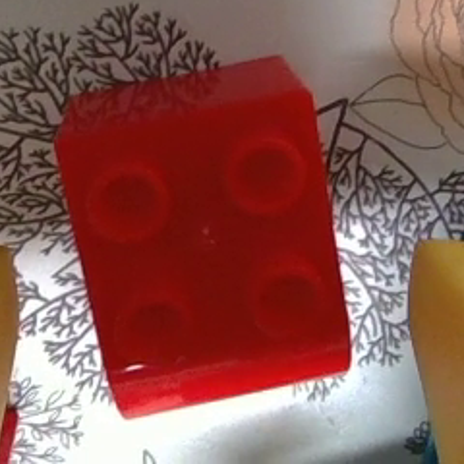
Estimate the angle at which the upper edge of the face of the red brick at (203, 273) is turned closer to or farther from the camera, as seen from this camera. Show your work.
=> Normal (right, down, forward): [0.06, 0.35, -0.93]
Result: closer to the camera by 24 deg
